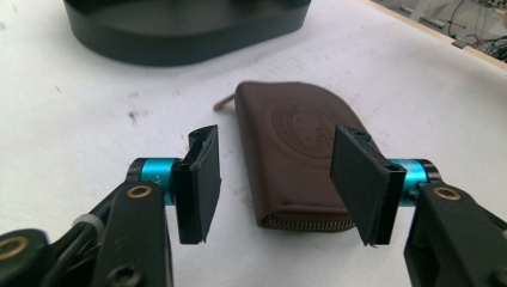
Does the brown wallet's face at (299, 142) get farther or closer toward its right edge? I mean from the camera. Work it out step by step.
Normal (right, down, forward): [0.23, -0.63, -0.74]
Result: farther
